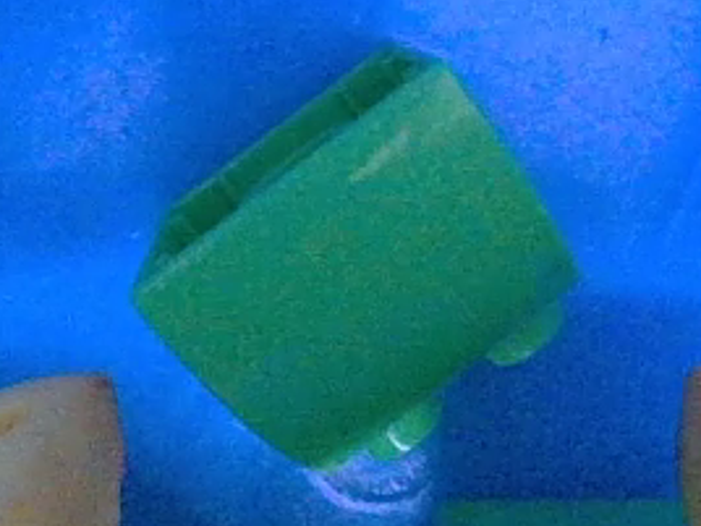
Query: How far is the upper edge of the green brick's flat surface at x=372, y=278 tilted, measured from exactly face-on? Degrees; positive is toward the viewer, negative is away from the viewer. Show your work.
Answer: Normal (right, down, forward): x=0.13, y=0.33, z=-0.93
Result: 21
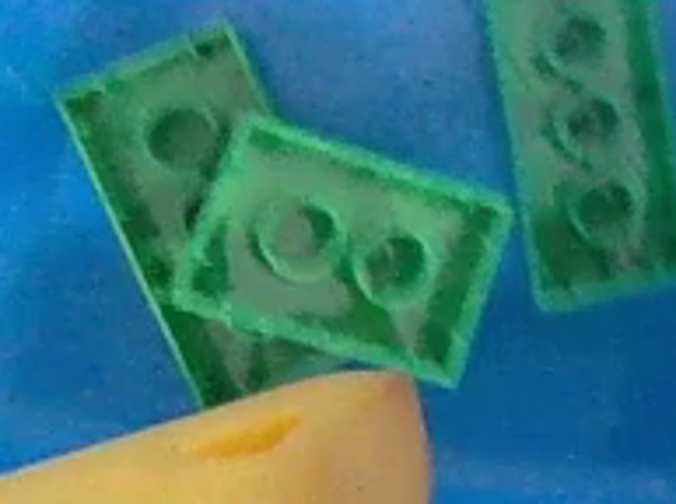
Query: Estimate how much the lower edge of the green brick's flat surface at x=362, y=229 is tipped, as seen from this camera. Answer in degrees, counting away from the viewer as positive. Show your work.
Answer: Normal (right, down, forward): x=0.07, y=0.00, z=-1.00
Result: -1
